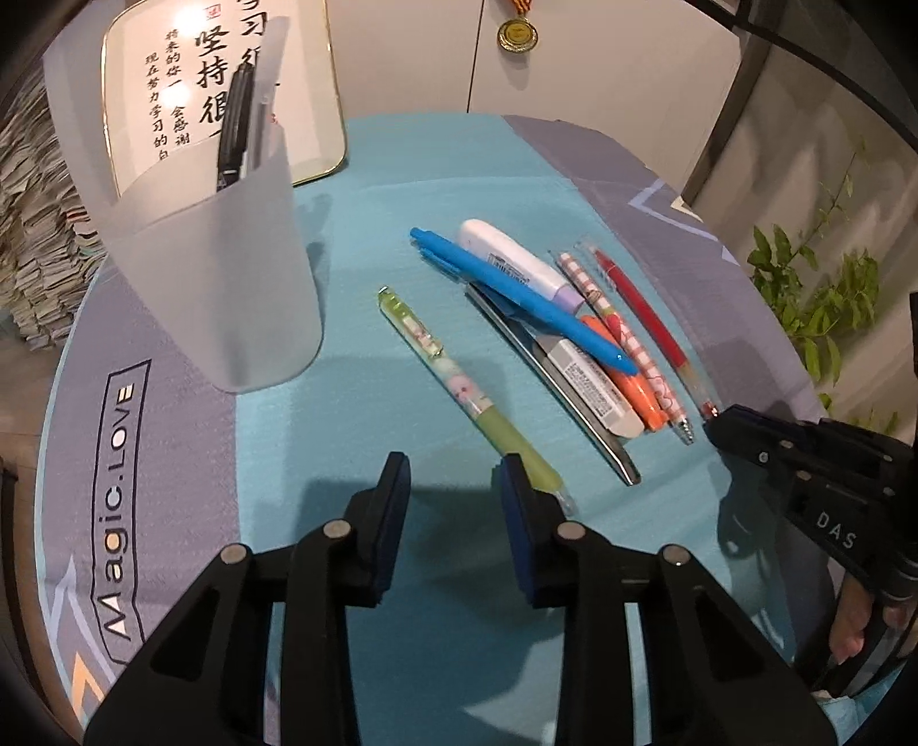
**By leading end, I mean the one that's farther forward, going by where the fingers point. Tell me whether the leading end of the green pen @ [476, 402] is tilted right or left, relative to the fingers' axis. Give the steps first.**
Ends: upper [377, 292]; lower [575, 512]
Axis, lower to upper (right, down, forward): [-0.64, -0.70, 0.32]
Fingers: [-0.01, -0.26, 0.97]
Result: Left

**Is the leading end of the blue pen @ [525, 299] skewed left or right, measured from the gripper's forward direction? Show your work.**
Ends: left [409, 233]; right [636, 373]
Axis, right to left (right, down, forward): [-0.75, -0.57, 0.34]
Fingers: [-0.01, -0.26, 0.97]
Result: Left

